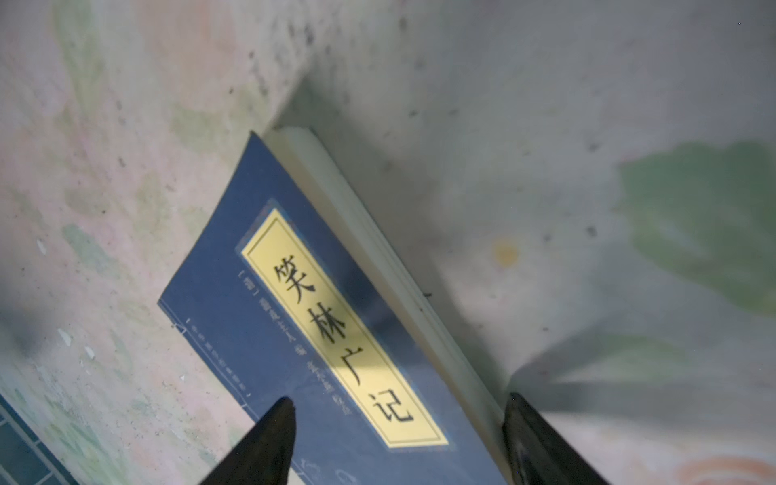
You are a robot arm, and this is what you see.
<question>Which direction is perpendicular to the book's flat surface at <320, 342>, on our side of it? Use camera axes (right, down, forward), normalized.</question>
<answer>(-0.40, 0.32, -0.86)</answer>
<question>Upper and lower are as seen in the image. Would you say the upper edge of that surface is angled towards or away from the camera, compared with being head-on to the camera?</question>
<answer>towards</answer>
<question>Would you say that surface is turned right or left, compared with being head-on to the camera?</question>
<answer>left</answer>
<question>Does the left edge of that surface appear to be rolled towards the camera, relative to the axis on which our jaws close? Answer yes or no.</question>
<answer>no</answer>
